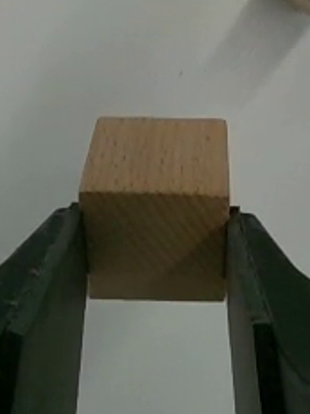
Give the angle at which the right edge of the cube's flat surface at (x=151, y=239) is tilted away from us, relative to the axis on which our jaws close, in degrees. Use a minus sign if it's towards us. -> -3
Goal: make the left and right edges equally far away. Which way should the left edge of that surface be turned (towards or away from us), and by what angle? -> Turn it 6° towards us
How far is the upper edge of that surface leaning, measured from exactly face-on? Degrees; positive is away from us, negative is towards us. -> -40
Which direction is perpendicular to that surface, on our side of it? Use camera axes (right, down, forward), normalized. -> x=-0.08, y=0.61, z=-0.79
